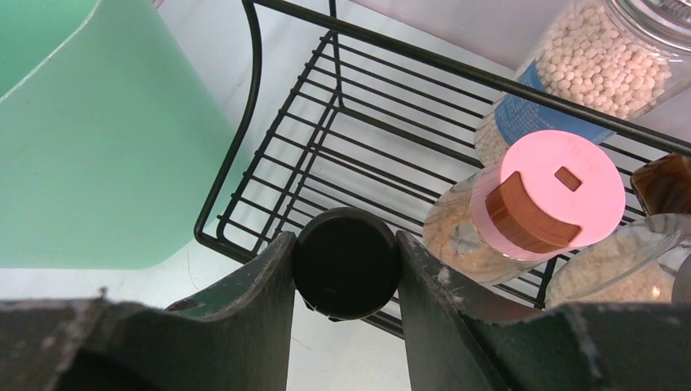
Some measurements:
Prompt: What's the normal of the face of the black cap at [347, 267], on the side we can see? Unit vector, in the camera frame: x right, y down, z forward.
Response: (-0.04, 0.01, -1.00)

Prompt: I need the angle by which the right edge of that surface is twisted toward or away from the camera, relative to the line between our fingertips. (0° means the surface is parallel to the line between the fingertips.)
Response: Toward by 2°

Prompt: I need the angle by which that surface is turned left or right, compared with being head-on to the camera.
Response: Left by 2°

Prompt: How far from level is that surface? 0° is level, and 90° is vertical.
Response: 16°

